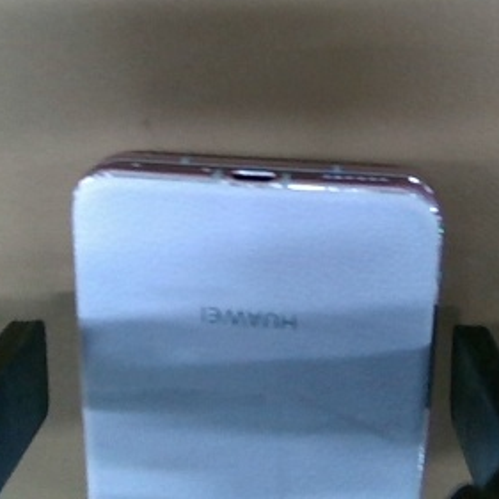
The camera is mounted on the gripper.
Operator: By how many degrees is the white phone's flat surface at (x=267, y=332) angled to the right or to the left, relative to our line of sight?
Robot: 8° left.
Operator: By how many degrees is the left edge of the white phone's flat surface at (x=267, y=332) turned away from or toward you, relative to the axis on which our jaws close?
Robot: 5° away.
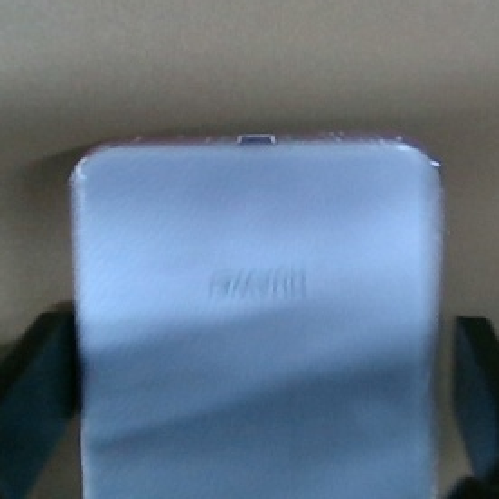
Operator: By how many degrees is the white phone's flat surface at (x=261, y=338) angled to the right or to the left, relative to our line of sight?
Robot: 1° left.
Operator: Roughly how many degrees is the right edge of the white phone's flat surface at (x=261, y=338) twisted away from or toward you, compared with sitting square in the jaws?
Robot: 3° away.
